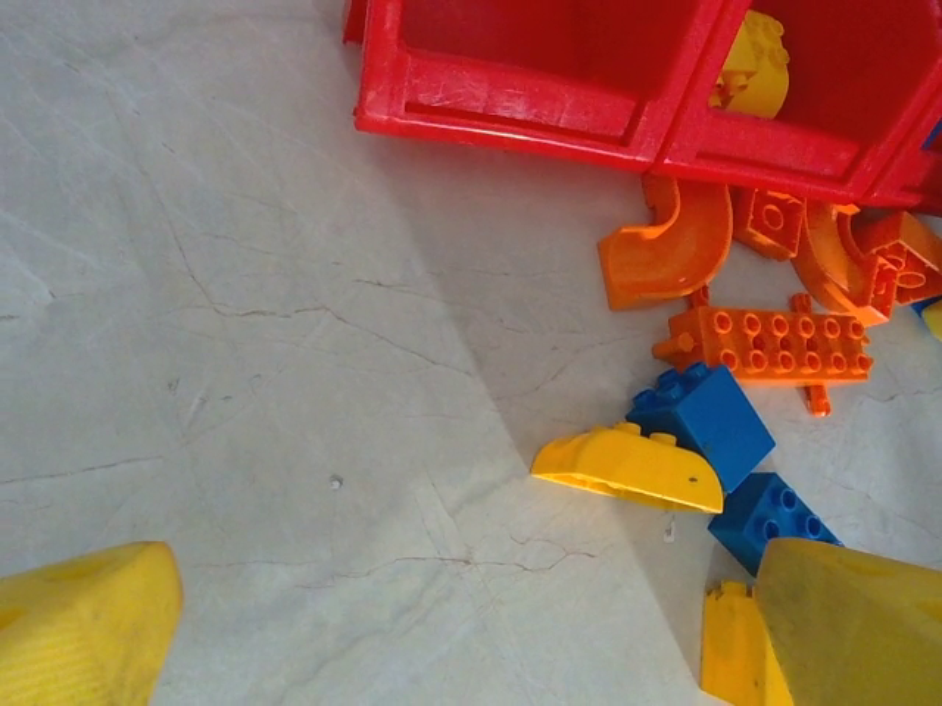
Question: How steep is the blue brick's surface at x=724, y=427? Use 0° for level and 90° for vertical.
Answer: 1°.

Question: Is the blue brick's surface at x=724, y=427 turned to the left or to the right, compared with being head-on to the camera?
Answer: To the right.

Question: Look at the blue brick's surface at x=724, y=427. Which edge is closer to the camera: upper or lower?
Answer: The lower edge.

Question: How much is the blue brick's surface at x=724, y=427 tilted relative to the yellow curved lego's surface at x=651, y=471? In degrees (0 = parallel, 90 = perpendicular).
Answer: 0°.

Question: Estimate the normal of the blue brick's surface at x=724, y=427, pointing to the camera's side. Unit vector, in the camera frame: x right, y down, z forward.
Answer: [0.34, -0.21, -0.92]

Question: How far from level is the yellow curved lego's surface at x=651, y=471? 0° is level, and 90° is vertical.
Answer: 1°.

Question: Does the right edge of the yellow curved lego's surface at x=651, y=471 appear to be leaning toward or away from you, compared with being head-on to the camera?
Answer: Away from me.

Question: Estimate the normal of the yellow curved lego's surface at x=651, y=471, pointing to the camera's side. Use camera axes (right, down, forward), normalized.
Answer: [0.35, -0.21, -0.91]

